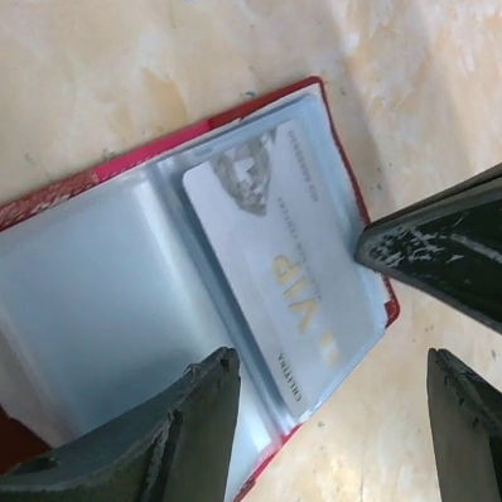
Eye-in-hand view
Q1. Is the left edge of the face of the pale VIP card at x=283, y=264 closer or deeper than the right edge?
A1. Closer

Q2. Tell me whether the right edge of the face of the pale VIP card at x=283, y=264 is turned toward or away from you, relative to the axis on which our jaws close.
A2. Away from me

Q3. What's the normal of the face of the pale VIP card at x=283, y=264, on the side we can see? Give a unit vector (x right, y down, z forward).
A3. x=0.68, y=-0.08, z=-0.73

